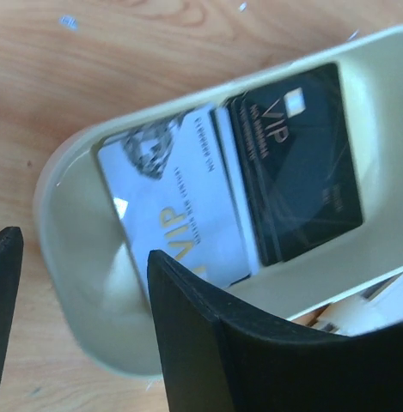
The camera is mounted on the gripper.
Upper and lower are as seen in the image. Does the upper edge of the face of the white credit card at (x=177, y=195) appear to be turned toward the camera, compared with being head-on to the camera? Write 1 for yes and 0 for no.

1

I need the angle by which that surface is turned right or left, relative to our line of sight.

Right by 26°

